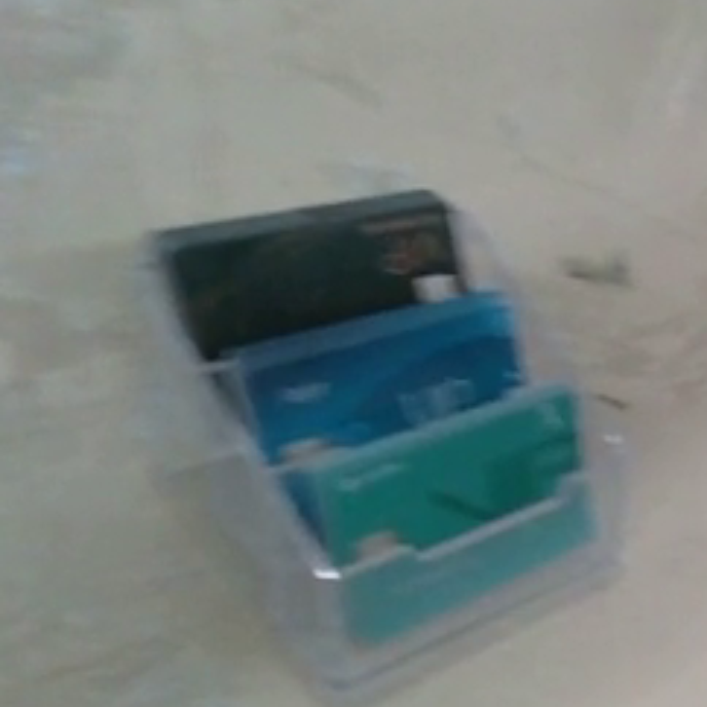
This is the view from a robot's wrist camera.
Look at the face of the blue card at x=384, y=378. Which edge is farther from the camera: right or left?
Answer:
right
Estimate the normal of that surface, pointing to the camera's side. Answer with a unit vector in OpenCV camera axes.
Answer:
x=0.43, y=-0.06, z=-0.90
